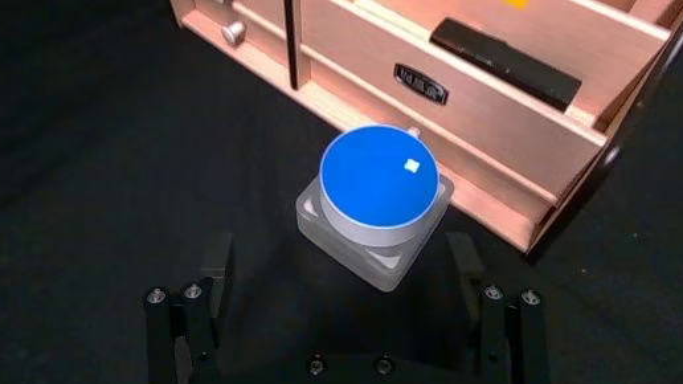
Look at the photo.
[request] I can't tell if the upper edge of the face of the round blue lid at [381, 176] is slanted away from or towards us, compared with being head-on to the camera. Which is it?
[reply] Away
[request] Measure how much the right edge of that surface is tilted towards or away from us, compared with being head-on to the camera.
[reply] 4° away
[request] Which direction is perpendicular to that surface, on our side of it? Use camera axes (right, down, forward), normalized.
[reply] [-0.01, -0.50, -0.87]
